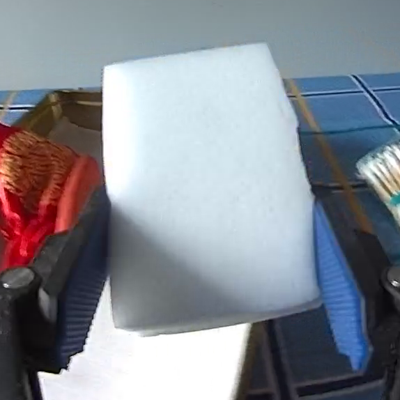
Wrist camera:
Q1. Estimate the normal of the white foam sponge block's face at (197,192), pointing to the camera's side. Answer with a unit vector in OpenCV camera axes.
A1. x=-0.02, y=-0.36, z=-0.93

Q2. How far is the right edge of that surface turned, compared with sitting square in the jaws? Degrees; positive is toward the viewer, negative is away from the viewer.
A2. 1

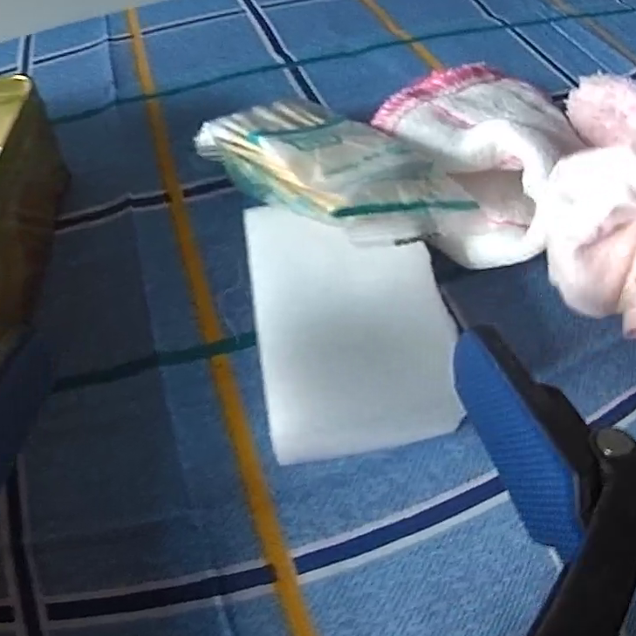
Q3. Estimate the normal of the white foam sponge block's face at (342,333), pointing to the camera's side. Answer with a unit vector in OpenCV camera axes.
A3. x=0.02, y=-0.50, z=-0.87

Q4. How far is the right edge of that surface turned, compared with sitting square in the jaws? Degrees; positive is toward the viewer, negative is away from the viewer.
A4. 5

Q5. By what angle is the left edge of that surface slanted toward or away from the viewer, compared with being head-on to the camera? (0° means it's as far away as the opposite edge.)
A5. toward by 4 degrees

